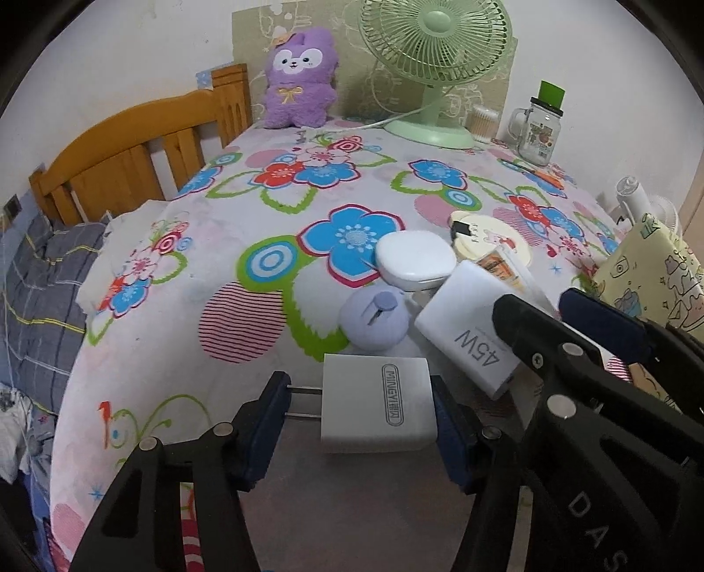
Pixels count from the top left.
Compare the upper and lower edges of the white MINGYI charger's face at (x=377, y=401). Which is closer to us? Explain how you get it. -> Normal (right, down, forward): (0.03, -0.66, -0.75)
Result: Lower
